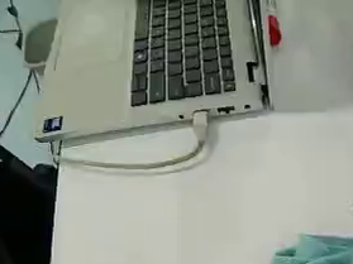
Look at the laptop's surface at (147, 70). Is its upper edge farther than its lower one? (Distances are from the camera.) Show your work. Normal (right, down, forward): [-0.33, -0.70, -0.63]
Result: yes
